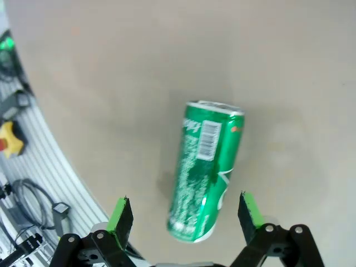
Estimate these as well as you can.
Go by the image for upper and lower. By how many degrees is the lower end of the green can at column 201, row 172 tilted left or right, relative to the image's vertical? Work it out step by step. Ends: lower column 187, row 242; upper column 213, row 101
Result: left by 11°
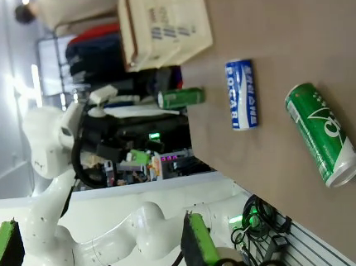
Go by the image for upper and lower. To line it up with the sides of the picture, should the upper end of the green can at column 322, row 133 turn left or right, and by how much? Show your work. Ends: upper column 296, row 86; lower column 345, row 182
Result: turn it right by 27°
